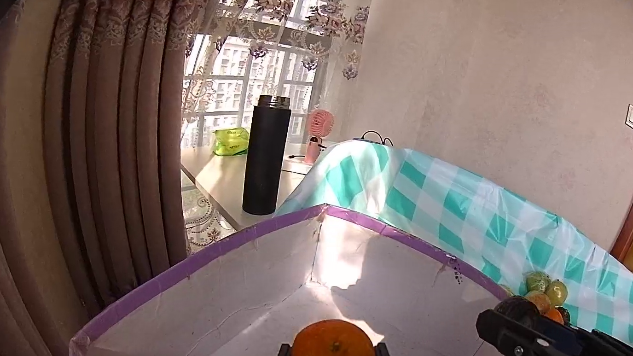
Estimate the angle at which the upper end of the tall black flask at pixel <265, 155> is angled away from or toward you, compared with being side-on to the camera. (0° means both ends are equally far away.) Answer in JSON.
{"direction": "toward", "degrees": 5}
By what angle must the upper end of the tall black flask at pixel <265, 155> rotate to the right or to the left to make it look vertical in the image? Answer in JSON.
{"turn": "left", "degrees": 7}
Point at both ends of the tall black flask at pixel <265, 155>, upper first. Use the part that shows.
<274, 95> and <259, 215>
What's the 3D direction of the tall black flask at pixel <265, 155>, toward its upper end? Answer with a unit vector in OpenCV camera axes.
(0.15, -0.98, -0.14)
